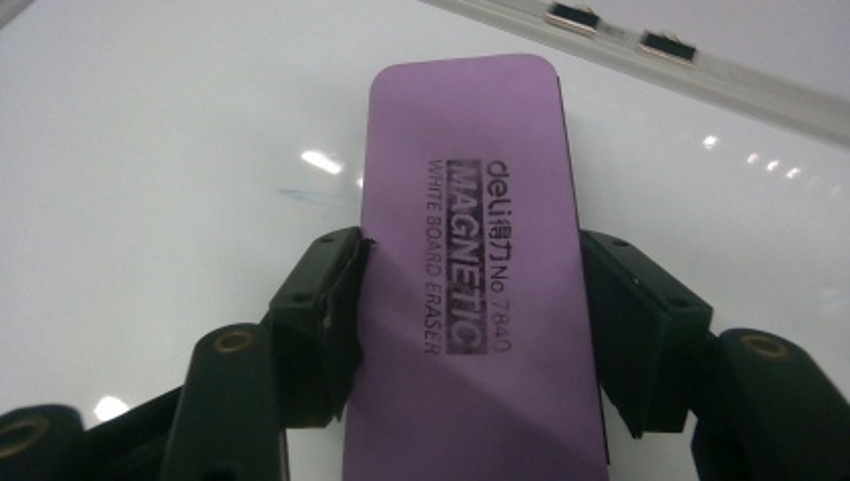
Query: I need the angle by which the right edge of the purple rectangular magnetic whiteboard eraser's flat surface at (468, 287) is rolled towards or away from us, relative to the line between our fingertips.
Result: Towards us by 7 deg
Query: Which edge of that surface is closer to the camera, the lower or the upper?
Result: The lower edge
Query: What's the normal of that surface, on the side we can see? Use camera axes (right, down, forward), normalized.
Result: [-0.12, -0.33, -0.94]
